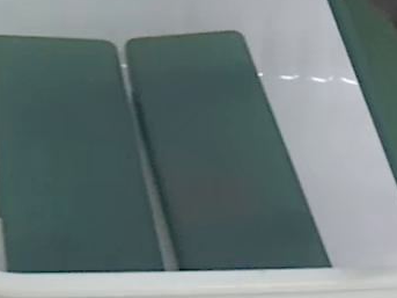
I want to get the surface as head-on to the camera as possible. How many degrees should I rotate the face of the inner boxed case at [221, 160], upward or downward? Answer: turn it down by 54°
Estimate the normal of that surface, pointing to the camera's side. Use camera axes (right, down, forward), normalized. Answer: [0.04, -0.82, -0.57]
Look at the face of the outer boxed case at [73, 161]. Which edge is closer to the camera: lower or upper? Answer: lower
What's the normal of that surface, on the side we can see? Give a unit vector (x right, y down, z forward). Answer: [0.01, -0.82, -0.58]
